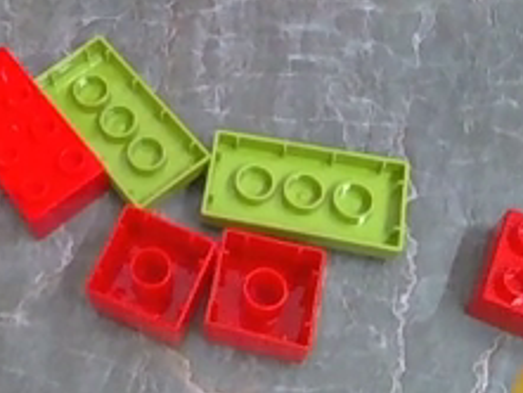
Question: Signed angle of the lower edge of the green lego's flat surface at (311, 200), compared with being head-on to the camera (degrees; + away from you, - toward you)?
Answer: -26

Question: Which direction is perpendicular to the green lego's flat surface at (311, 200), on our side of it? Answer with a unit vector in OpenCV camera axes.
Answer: (0.08, -0.43, -0.90)

